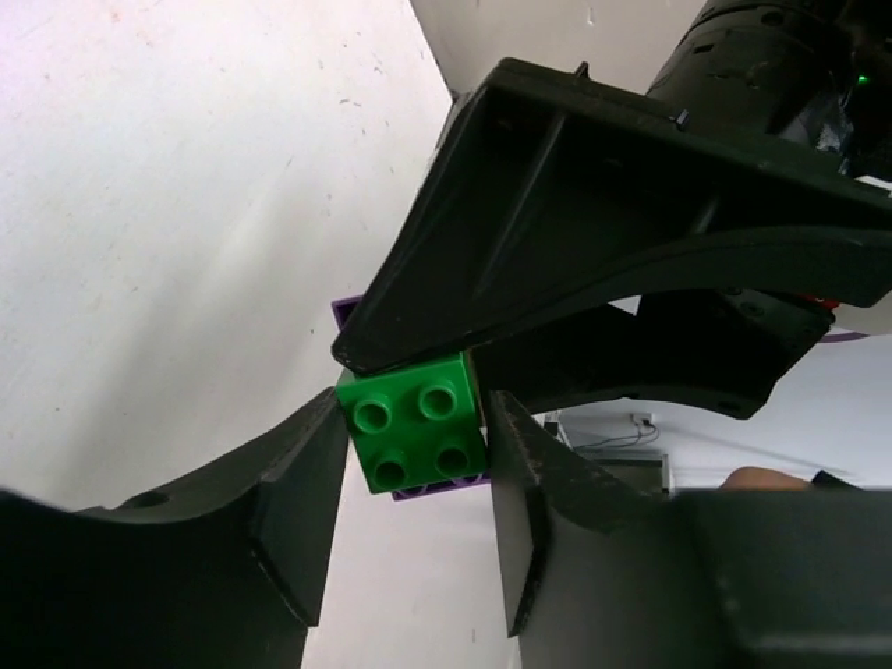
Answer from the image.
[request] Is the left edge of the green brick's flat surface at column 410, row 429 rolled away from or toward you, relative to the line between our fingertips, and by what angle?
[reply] 1 degree toward me
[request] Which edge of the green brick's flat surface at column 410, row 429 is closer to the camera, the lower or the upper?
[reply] The upper edge
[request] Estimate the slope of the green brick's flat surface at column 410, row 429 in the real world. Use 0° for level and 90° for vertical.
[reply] 65 degrees
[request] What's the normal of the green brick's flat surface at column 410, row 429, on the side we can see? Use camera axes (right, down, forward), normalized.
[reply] (0.03, 0.28, -0.96)
